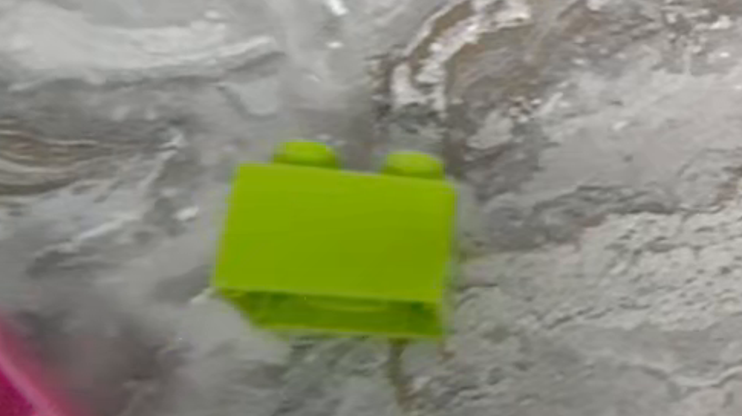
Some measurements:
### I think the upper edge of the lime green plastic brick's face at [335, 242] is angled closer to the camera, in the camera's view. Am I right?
no

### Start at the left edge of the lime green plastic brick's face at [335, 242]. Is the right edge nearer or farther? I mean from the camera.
nearer

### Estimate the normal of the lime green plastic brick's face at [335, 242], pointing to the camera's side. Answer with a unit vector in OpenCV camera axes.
[-0.13, -0.28, -0.95]

